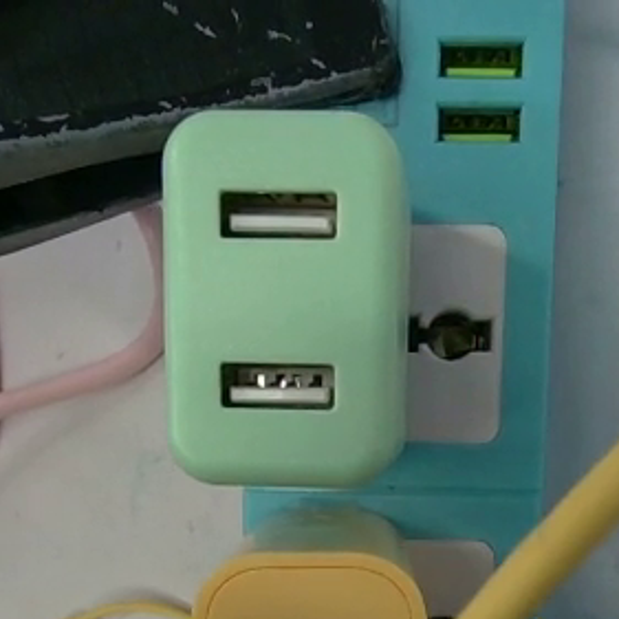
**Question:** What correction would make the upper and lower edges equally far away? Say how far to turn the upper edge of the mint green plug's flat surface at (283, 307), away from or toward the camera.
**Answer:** turn it toward the camera by 6°

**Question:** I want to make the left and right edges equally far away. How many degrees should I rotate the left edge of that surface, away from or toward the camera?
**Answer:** turn it toward the camera by 6°

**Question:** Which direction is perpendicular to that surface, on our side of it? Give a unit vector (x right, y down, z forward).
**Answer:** [-0.07, -0.10, -0.99]

